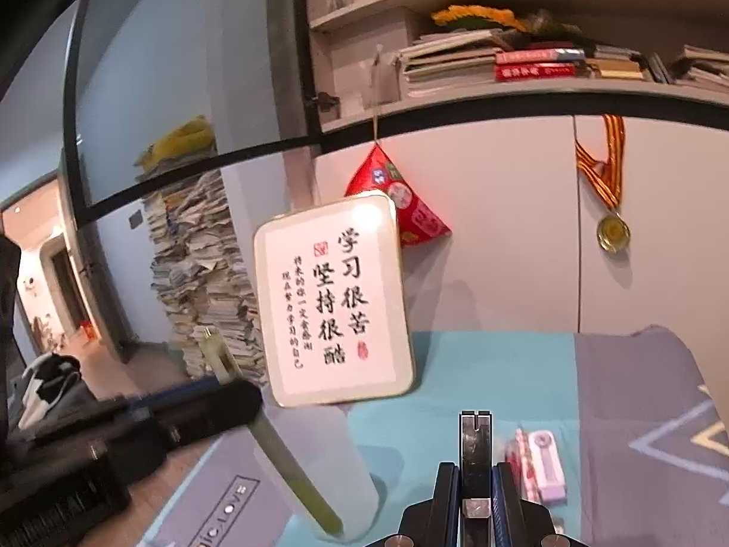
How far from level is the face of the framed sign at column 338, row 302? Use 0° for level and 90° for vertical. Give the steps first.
Normal (right, down, forward): [-0.29, -0.11, -0.95]
Up: [-0.23, -0.93, -0.28]
Result: 64°
